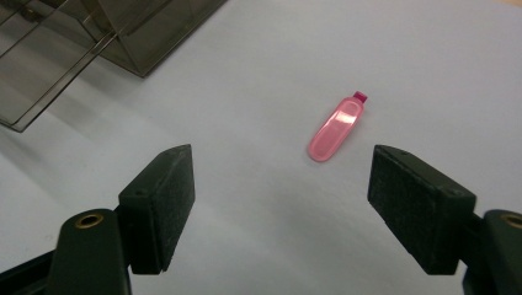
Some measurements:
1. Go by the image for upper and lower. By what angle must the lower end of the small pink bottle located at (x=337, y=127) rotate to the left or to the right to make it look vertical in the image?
Turn it right by 37 degrees.
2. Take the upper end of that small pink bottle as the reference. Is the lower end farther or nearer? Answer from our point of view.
Nearer.
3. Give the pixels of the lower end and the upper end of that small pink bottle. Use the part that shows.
(x=313, y=159) and (x=362, y=93)
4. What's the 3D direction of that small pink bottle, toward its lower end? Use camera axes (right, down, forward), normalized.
x=-0.62, y=0.76, z=-0.19
